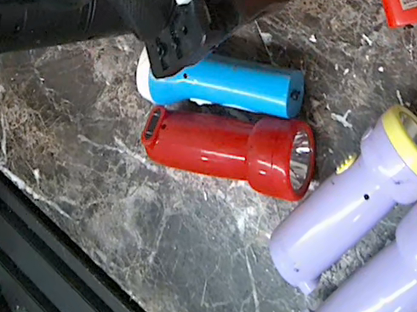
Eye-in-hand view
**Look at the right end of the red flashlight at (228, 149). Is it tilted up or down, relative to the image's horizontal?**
down

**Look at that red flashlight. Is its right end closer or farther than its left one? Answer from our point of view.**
closer

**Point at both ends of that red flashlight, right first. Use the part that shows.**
(314, 166) and (142, 132)

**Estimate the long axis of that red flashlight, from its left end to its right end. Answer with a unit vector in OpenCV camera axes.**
[0.84, 0.16, -0.52]

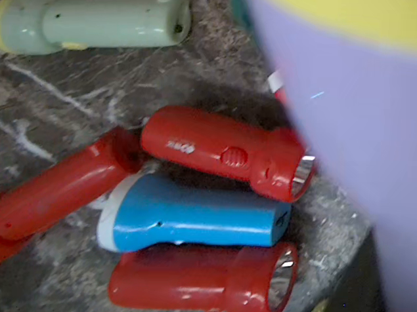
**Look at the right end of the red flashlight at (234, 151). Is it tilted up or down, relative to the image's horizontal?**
down

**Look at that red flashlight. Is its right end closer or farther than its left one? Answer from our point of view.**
closer

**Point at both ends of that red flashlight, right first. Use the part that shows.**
(311, 177) and (147, 123)

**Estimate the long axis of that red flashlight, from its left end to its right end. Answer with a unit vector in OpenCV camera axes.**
[0.80, 0.35, -0.48]

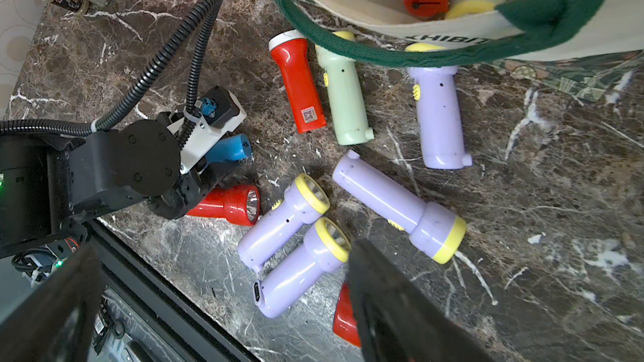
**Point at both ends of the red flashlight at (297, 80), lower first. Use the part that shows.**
(312, 129) and (282, 32)

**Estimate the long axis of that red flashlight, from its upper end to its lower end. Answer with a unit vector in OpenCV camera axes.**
[0.27, 0.95, 0.16]

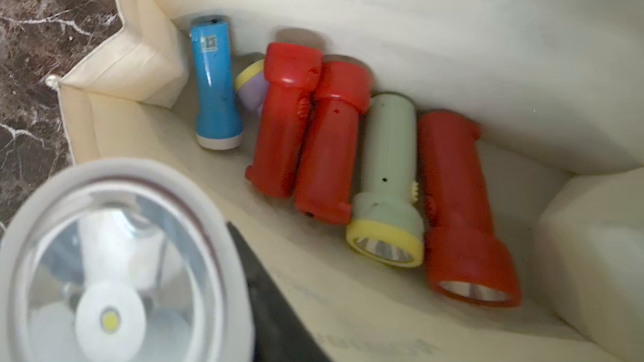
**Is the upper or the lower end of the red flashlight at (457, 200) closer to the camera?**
lower

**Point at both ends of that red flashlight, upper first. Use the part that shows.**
(439, 111) and (478, 304)

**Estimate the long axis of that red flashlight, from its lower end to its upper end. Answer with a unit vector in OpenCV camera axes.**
[0.08, -0.89, 0.45]

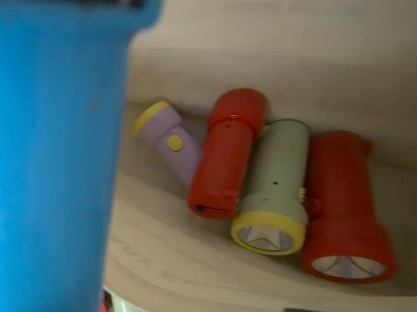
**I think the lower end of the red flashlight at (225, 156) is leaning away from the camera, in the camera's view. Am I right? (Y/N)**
N

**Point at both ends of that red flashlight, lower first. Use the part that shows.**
(208, 218) and (244, 89)

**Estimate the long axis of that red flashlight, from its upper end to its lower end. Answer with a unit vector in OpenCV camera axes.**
[-0.18, 0.76, -0.62]

